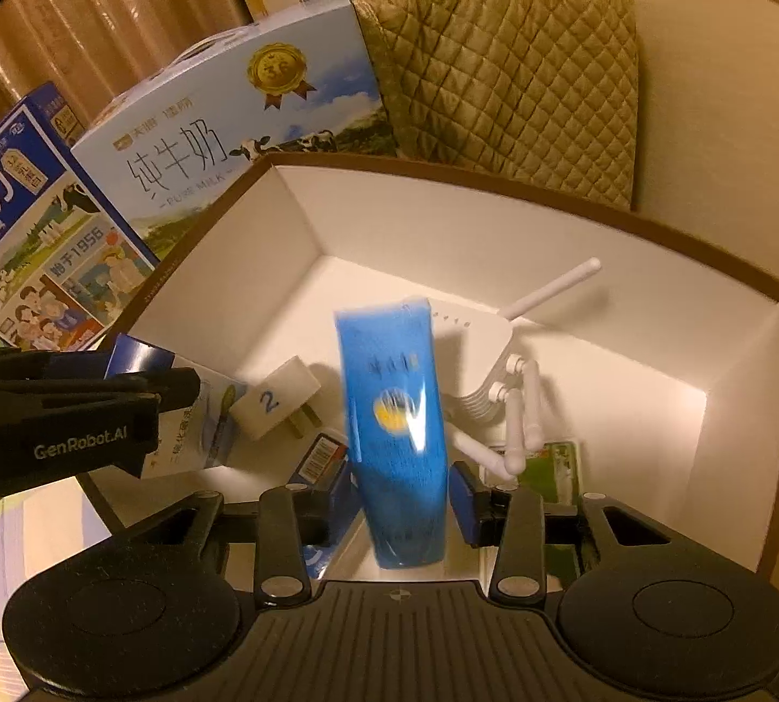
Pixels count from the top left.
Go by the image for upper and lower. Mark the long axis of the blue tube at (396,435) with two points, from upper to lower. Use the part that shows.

(380,304) and (413,566)

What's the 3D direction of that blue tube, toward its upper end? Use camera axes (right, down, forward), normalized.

(-0.12, -0.96, 0.26)

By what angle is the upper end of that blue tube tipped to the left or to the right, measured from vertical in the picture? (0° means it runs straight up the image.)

left by 7°

